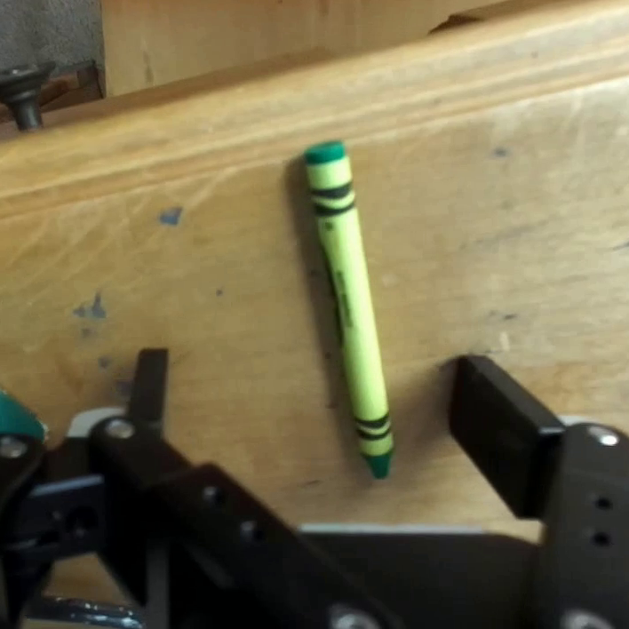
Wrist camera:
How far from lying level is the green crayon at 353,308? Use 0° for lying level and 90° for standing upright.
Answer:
0 deg.
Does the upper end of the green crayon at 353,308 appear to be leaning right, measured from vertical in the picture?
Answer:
No.
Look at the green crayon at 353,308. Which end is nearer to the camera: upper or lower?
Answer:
The upper end.
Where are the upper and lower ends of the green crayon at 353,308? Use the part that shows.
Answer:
326,142 and 381,477
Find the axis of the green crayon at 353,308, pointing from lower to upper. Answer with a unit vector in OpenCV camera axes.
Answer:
x=-0.17, y=-0.88, z=-0.45
